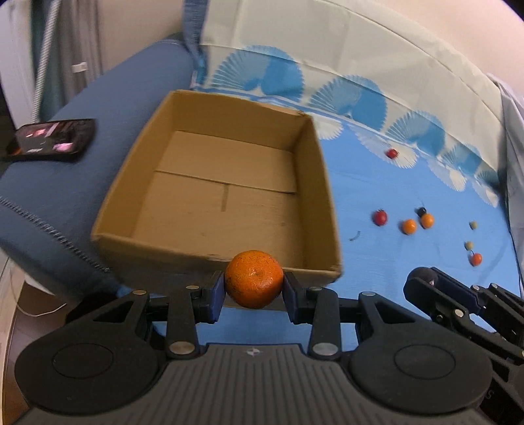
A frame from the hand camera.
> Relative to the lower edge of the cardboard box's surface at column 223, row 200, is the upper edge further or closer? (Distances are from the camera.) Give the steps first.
Normal (right, down, forward): (0.23, -0.57, -0.79)
Result: Further
